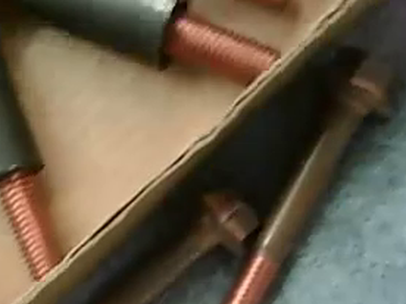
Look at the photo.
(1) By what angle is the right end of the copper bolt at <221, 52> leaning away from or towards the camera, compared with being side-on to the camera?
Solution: 6° towards
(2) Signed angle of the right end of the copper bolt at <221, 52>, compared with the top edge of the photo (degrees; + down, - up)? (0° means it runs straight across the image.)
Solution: 20
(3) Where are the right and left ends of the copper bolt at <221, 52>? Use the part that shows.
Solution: <273, 71> and <168, 32>
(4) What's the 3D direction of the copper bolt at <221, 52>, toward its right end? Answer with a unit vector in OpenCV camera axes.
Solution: (0.93, 0.35, -0.09)
